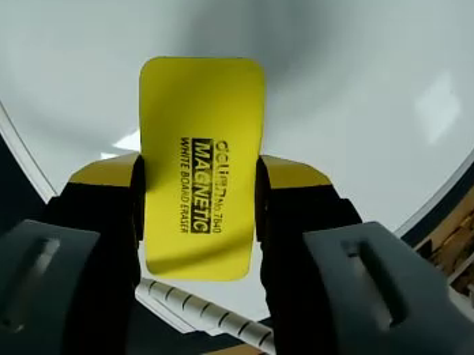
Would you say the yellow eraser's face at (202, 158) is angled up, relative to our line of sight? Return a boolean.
false
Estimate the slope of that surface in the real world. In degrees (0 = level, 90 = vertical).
4°
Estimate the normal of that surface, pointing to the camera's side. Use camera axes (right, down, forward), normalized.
[0.10, 0.39, -0.92]
